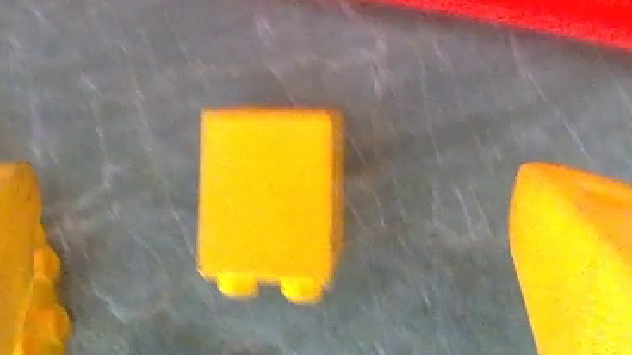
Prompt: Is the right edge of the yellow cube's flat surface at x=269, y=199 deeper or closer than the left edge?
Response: Closer

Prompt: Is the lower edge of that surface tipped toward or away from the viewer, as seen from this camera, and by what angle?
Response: Away from the viewer by 9 deg

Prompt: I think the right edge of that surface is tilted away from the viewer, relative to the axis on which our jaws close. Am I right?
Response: No

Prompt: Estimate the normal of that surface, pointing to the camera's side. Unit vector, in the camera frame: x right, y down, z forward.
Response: x=-0.15, y=0.13, z=-0.98

